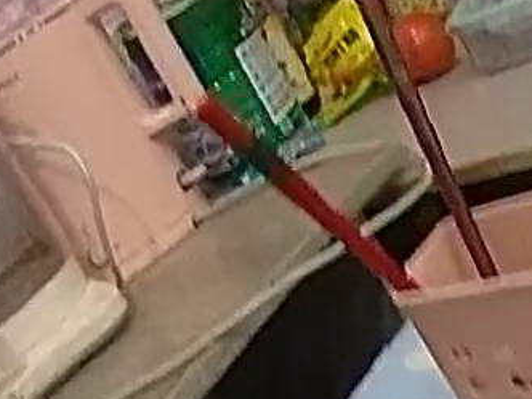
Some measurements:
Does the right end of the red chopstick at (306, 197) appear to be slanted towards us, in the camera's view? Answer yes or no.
No.

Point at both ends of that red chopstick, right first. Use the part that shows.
(416, 292) and (197, 101)

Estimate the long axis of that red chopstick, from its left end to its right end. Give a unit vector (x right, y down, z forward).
x=0.73, y=0.61, z=0.32

